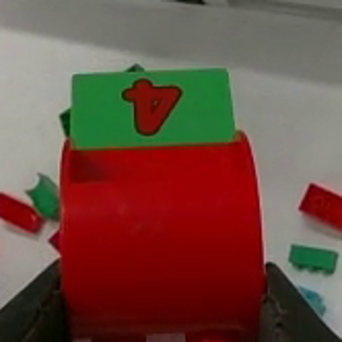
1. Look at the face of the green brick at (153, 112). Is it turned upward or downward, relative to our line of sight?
Up
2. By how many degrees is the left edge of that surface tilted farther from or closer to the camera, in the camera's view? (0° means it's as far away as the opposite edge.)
1° closer
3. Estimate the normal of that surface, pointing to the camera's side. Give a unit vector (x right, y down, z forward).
[0.03, -0.62, -0.78]
